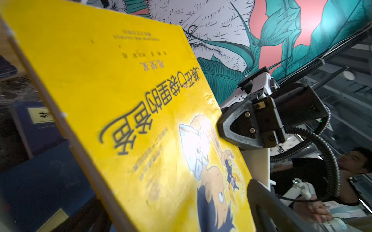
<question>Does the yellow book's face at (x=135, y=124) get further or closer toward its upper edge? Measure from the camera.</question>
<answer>further</answer>
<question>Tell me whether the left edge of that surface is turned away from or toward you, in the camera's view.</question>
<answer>toward me</answer>
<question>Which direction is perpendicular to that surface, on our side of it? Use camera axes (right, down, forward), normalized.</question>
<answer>x=0.75, y=-0.33, z=-0.58</answer>
